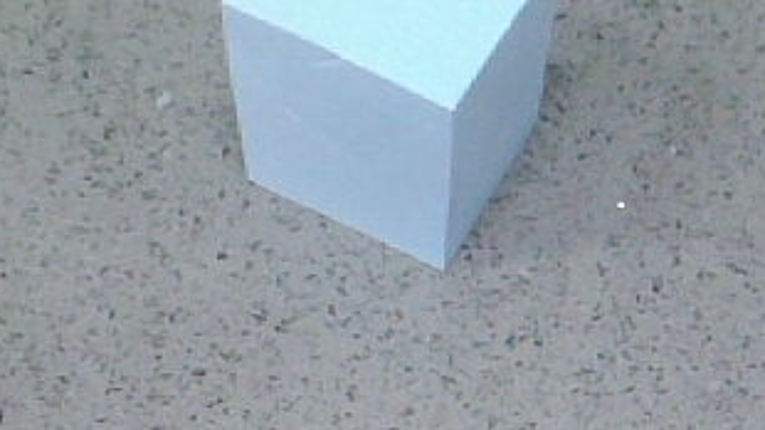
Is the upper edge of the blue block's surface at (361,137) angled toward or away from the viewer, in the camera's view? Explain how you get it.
Normal (right, down, forward): [-0.48, 0.69, -0.54]
Result: toward the viewer
